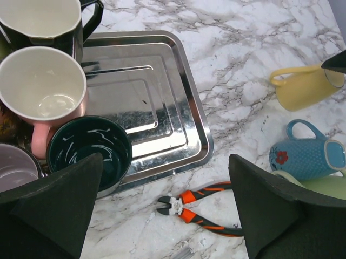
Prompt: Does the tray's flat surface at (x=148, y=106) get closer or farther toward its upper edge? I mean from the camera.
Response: farther

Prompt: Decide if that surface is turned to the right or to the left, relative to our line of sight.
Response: to the right

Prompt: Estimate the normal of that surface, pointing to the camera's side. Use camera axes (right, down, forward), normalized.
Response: (0.32, -0.23, -0.92)

